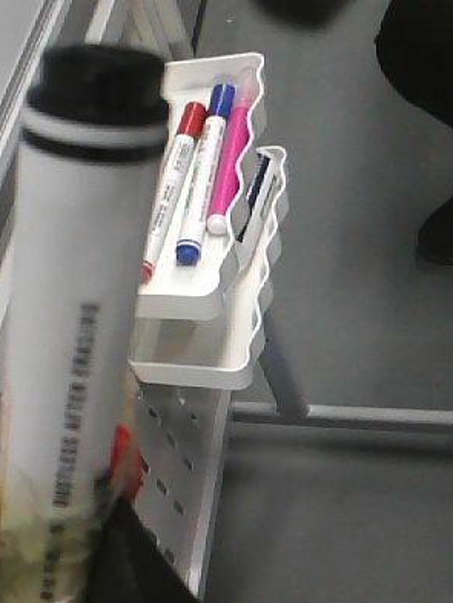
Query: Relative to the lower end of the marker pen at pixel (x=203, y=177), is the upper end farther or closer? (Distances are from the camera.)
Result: farther
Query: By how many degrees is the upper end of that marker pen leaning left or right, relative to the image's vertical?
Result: right by 12°
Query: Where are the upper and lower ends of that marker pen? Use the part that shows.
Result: (x=223, y=84) and (x=184, y=265)
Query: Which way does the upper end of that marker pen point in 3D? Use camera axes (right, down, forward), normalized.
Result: x=0.14, y=-0.84, z=0.53
